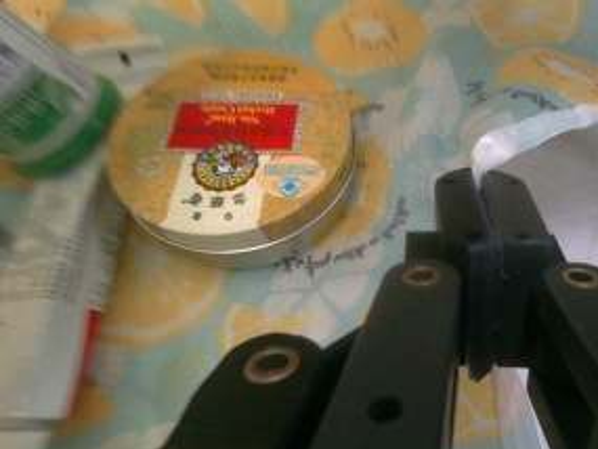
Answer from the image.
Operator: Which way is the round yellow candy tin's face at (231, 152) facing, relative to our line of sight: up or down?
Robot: up
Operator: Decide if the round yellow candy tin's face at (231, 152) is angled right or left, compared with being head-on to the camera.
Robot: left
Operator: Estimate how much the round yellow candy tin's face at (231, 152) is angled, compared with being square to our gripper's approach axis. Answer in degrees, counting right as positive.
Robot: 14
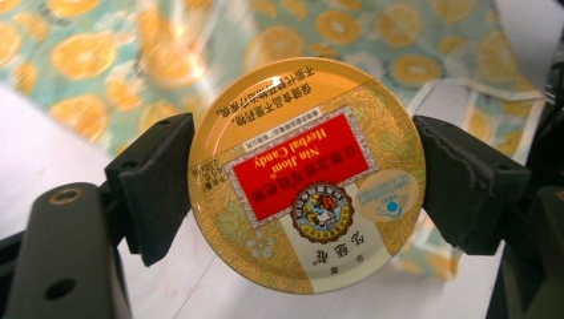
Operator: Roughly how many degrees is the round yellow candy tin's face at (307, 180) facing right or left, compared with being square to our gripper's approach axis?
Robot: 0°
